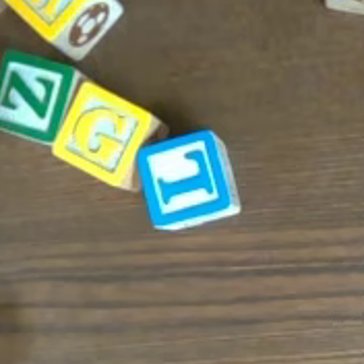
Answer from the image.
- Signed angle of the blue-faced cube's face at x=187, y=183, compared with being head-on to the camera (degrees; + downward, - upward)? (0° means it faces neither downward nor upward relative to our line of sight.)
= -5
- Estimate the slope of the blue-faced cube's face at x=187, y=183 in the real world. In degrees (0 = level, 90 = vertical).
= 1°
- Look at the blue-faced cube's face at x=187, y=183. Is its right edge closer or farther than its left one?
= closer
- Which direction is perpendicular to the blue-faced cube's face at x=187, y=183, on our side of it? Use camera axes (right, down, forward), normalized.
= (-0.22, -0.09, -0.97)
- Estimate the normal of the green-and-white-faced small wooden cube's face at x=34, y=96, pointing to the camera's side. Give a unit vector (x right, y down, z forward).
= (-0.21, -0.09, -0.97)
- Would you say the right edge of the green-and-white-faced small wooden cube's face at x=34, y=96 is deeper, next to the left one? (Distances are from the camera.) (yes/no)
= no
